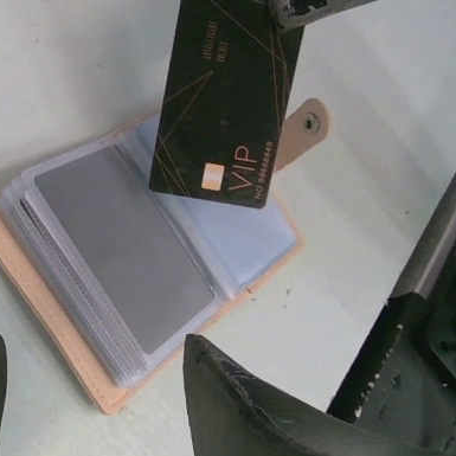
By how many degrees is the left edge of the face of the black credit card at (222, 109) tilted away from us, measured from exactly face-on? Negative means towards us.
-7

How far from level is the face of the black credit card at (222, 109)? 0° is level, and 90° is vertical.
40°.

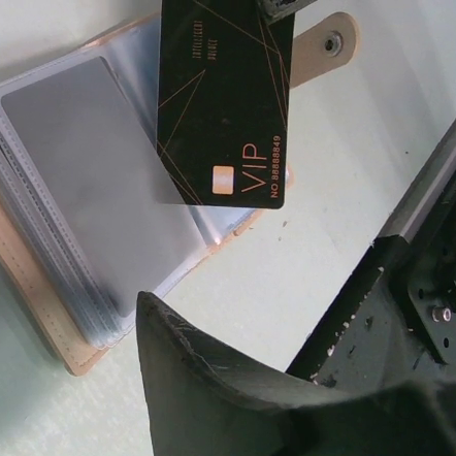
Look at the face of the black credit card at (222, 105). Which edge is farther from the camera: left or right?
Right.

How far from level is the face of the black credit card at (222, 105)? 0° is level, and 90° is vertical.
28°.

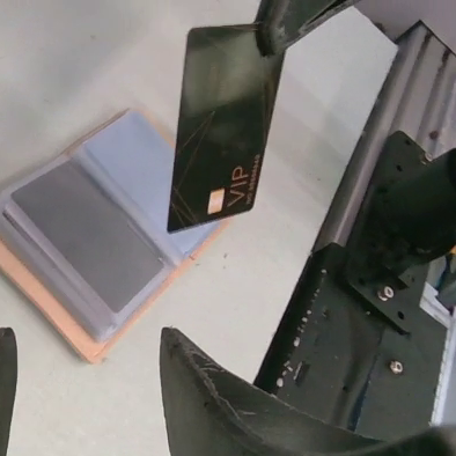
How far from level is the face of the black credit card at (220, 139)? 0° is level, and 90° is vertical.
52°.

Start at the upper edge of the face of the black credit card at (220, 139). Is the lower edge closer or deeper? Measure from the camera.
Deeper.

